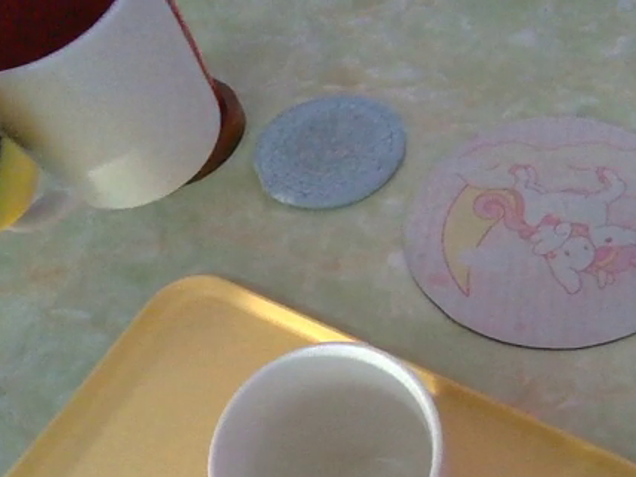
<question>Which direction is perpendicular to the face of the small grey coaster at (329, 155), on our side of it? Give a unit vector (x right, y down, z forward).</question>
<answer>[-0.27, -0.61, -0.74]</answer>
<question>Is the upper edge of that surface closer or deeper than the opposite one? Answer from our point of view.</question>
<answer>deeper</answer>
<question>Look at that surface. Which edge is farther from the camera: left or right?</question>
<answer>left</answer>
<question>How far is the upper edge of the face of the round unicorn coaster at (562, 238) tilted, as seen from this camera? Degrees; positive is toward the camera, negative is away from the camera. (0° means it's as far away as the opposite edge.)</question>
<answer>-38</answer>
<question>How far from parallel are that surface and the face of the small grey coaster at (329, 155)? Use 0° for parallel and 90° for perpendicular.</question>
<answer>1 deg</answer>
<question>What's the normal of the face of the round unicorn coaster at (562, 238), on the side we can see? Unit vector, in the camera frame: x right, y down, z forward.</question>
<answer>[-0.27, -0.62, -0.74]</answer>
